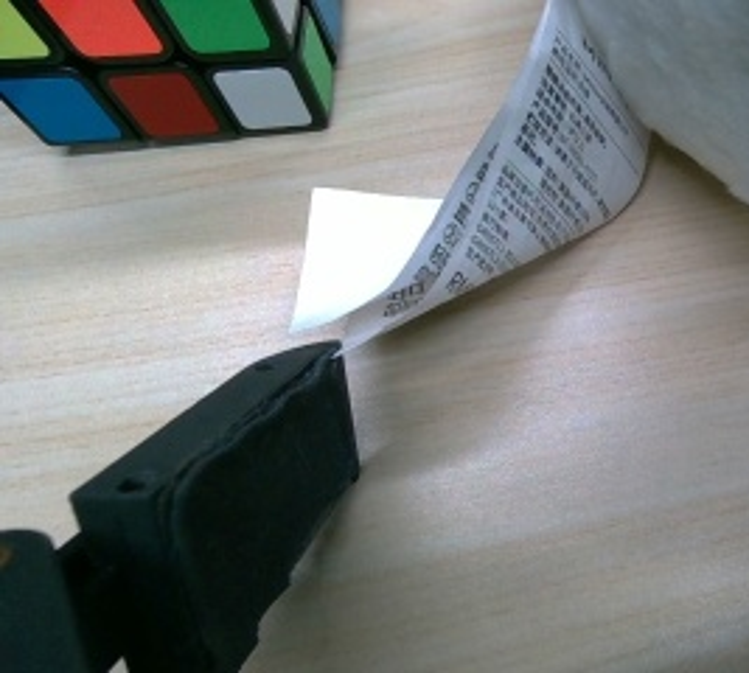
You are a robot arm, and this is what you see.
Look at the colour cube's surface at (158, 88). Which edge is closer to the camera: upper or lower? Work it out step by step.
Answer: Normal (right, down, forward): x=-0.04, y=0.88, z=-0.48
Result: Upper.
